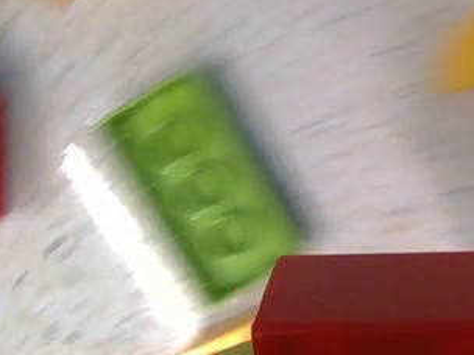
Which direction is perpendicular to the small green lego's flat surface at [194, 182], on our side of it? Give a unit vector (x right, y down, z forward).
(-0.21, 0.06, -0.98)
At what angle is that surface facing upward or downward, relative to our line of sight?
4 degrees downward
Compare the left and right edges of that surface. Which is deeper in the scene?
the left edge
